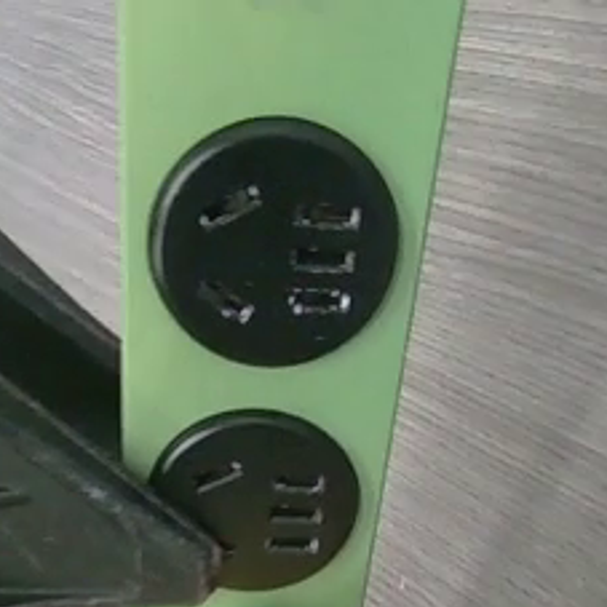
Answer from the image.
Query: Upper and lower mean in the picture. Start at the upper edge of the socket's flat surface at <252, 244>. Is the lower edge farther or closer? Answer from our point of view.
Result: Farther
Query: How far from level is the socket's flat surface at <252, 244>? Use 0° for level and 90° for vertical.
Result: 64 deg
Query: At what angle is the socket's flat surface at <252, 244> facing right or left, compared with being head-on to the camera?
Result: Right by 2 deg
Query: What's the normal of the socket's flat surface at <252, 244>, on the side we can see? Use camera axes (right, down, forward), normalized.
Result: (0.06, 0.39, -0.92)
